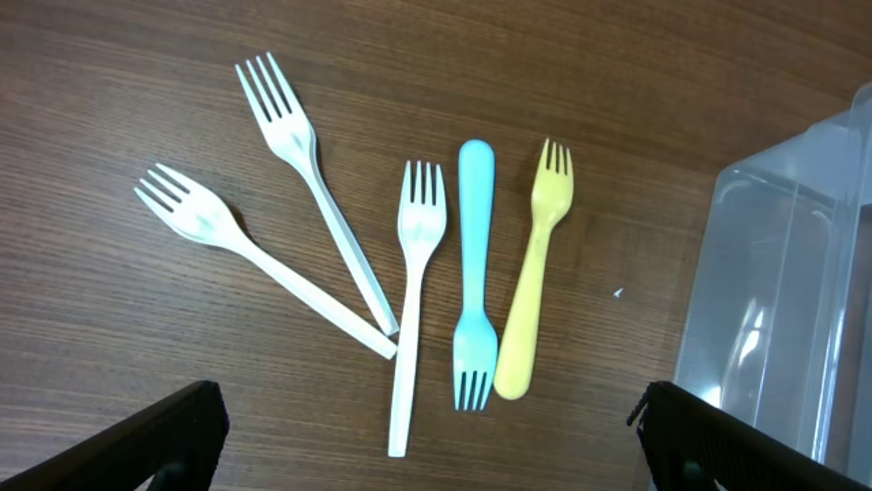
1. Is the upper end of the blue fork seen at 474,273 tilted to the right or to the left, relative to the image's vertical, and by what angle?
0°
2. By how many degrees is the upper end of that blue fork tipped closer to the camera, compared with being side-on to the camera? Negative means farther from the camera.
-7
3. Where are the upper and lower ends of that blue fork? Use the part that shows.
475,141 and 474,410
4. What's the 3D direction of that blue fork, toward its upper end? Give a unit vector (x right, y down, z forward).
(0.02, -0.99, 0.17)
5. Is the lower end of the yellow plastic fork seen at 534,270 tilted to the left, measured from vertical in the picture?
yes
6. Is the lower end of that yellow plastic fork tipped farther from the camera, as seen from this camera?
no
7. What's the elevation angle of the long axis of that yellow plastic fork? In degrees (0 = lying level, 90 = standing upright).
3°
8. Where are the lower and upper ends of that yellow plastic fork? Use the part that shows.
506,399 and 562,141
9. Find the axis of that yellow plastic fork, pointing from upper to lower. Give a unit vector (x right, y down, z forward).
(-0.24, 0.96, -0.14)
